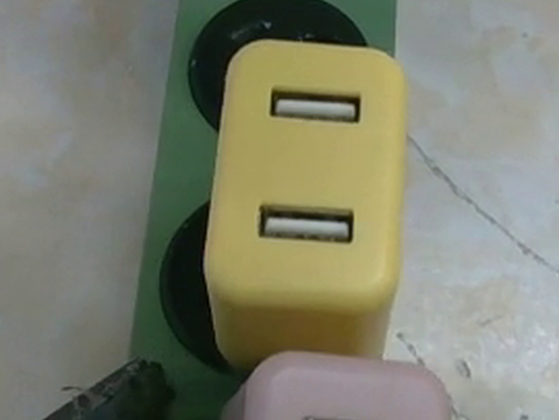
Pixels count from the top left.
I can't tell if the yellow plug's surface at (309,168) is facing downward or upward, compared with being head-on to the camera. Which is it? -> Upward
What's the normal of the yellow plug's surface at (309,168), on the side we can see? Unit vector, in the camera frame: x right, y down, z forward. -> x=-0.02, y=-0.41, z=-0.91
